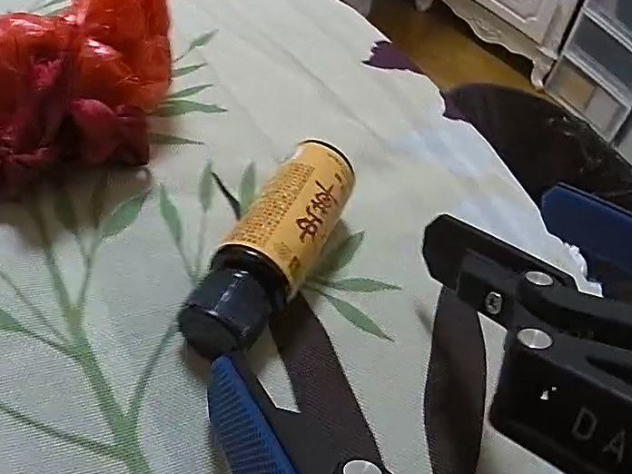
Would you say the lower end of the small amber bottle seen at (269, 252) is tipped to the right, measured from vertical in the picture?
no
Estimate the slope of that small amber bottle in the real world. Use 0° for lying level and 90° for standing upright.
9°
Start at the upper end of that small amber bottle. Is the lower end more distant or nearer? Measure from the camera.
nearer
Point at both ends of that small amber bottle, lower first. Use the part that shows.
(201, 354) and (332, 146)
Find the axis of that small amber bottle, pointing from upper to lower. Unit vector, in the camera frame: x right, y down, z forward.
x=-0.41, y=0.70, z=-0.59
